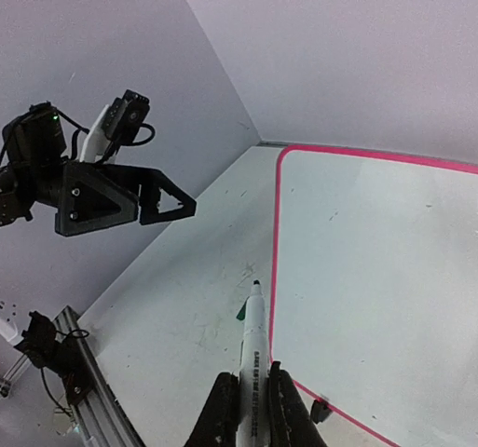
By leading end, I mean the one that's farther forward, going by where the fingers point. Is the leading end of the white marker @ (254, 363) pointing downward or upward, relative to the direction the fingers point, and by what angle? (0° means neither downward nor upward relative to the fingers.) down by 2 degrees
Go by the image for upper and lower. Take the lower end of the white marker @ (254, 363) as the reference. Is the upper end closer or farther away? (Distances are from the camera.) farther away
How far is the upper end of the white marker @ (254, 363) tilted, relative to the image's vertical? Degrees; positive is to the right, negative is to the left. 2
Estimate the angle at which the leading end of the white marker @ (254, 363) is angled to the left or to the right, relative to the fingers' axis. right by 2 degrees
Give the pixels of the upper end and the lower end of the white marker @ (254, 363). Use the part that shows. (256, 280) and (252, 446)
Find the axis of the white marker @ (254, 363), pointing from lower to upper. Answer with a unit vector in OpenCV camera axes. (0.06, -0.41, 0.91)
